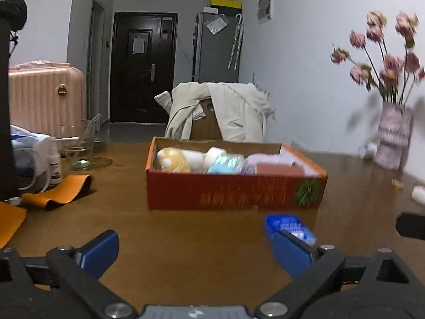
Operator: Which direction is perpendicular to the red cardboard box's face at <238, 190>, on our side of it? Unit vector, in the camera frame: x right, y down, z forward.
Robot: [0.16, 0.36, -0.92]
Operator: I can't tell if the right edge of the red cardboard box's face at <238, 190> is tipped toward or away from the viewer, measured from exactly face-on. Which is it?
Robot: away from the viewer
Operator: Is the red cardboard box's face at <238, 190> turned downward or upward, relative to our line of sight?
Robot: downward
